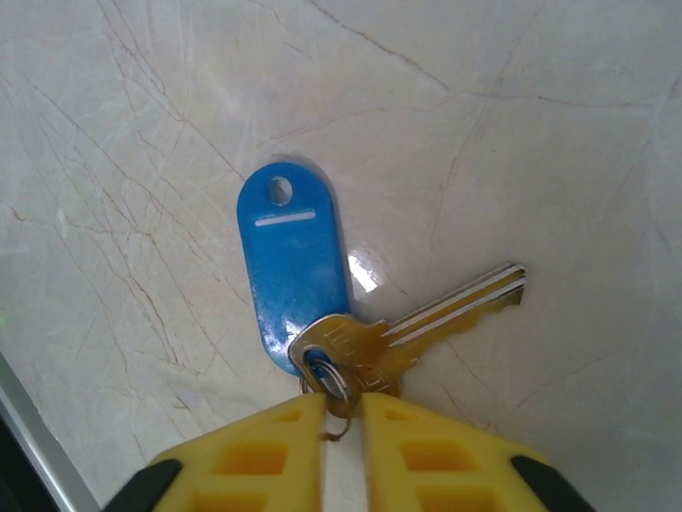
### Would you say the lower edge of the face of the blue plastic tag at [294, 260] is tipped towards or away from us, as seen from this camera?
Away

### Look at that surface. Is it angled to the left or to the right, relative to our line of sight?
Left

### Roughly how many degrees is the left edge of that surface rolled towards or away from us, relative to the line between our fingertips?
19 degrees away

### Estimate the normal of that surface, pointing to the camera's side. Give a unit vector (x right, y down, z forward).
x=-0.32, y=0.17, z=-0.93

